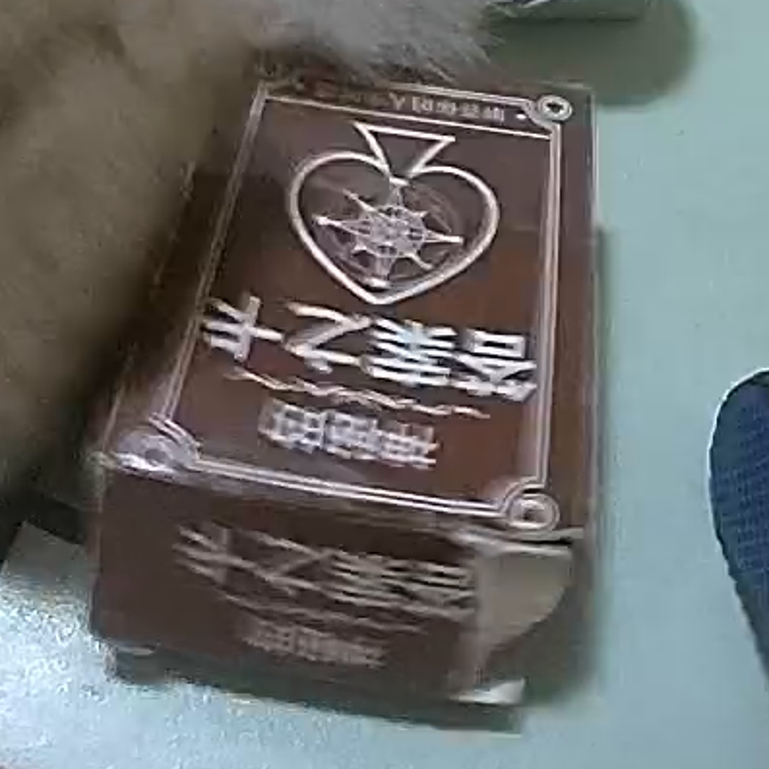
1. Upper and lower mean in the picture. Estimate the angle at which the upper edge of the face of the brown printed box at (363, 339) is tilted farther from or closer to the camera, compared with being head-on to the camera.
35° farther
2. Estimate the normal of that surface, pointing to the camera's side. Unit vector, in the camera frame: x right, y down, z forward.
x=0.11, y=-0.54, z=-0.84
